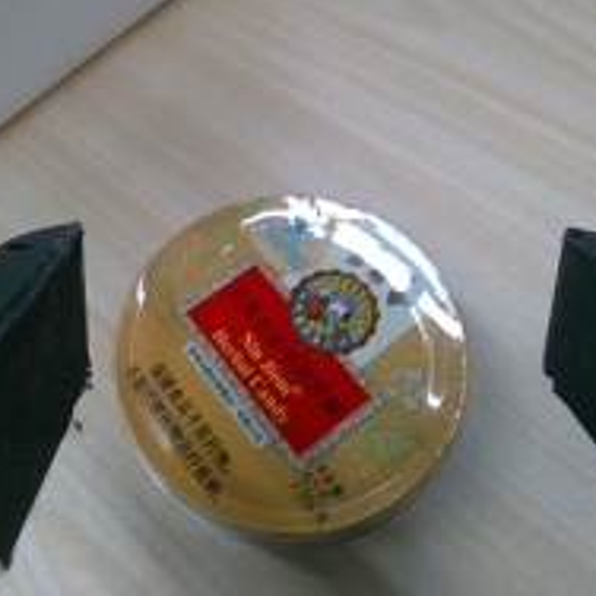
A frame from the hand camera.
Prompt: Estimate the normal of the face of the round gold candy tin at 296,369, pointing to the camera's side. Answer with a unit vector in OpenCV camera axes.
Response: x=0.02, y=-0.41, z=-0.91

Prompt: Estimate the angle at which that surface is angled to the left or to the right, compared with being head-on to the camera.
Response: 1 deg right

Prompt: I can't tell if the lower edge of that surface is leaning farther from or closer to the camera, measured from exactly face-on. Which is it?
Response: Closer

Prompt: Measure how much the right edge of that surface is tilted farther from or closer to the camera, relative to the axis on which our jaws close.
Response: 3 deg closer

